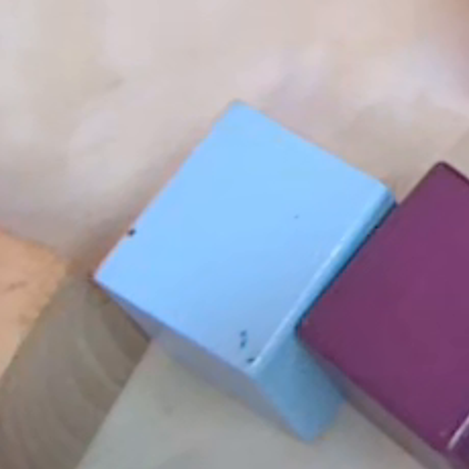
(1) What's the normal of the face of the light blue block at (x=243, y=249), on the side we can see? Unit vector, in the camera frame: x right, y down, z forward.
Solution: [-0.32, -0.39, -0.86]
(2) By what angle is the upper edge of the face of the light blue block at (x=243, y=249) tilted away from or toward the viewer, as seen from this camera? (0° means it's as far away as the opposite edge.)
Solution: Away by 24 degrees
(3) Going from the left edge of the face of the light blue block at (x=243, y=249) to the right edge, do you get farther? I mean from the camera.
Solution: No
